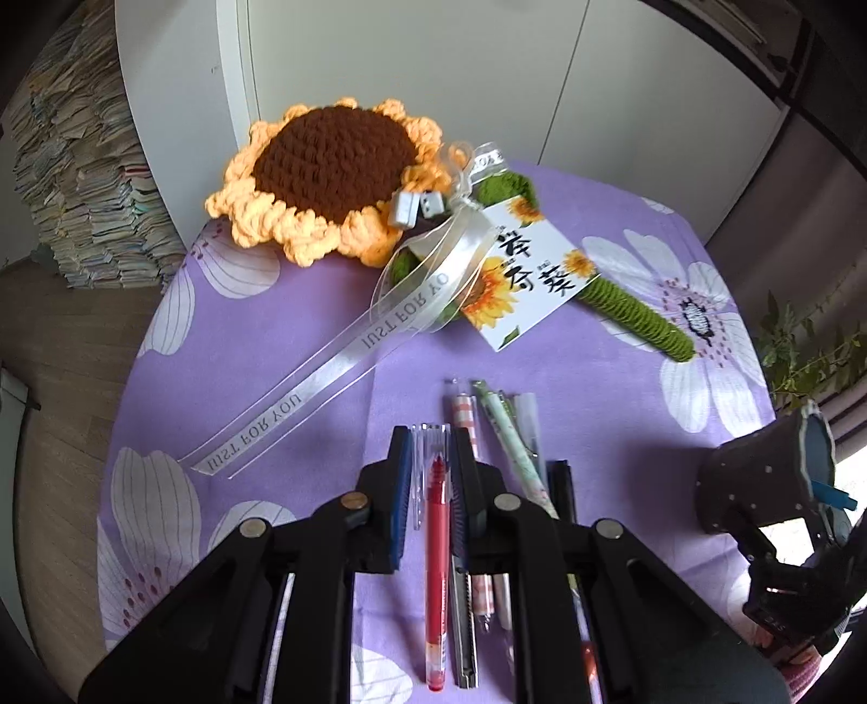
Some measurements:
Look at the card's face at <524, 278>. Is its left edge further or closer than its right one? closer
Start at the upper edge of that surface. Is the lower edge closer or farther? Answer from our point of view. closer
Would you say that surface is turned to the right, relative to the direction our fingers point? yep
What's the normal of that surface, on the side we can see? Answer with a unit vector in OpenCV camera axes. (0.13, -0.37, -0.92)
